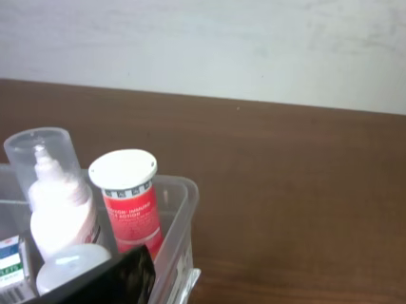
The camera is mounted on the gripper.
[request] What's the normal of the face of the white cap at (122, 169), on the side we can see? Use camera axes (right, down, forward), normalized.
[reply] (0.00, -0.81, -0.59)
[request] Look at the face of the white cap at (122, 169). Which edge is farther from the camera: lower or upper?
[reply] The upper edge
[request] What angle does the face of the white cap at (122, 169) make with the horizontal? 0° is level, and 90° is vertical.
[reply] 7 degrees
